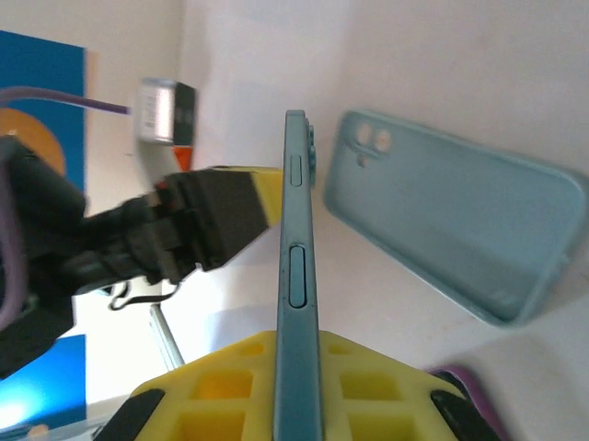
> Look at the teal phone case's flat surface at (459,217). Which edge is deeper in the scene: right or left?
the left edge
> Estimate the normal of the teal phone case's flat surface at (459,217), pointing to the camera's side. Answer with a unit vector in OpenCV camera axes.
(-0.83, 0.02, -0.56)
